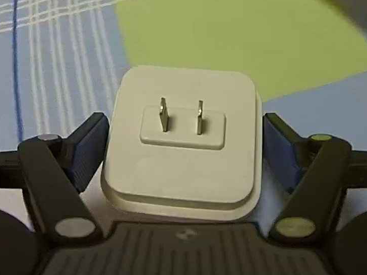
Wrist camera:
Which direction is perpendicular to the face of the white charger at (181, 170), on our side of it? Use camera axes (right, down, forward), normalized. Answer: x=-0.04, y=-0.38, z=-0.93
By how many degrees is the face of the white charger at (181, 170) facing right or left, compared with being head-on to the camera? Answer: Left by 3 degrees
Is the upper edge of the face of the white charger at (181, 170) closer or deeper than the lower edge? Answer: Deeper
